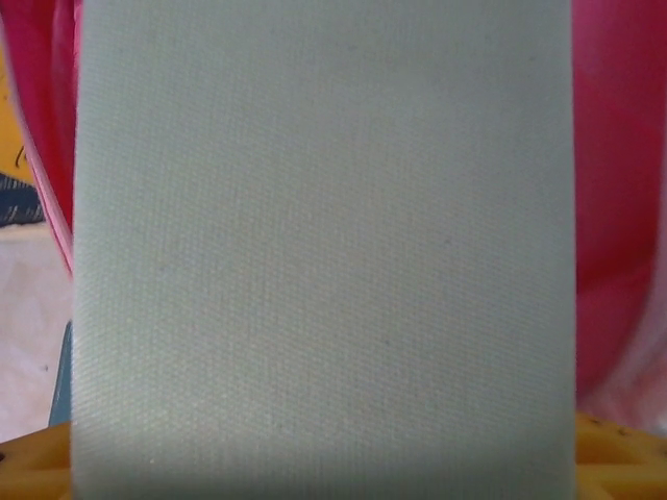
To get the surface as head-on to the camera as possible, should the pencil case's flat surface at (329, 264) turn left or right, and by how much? 0 degrees.
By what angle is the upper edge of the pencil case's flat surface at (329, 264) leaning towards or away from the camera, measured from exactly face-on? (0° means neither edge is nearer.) 4 degrees away.
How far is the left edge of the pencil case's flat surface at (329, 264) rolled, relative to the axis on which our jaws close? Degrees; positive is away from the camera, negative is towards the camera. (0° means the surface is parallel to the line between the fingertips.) -2
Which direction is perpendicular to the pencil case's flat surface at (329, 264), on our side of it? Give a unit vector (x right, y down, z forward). x=0.02, y=-0.11, z=-0.99
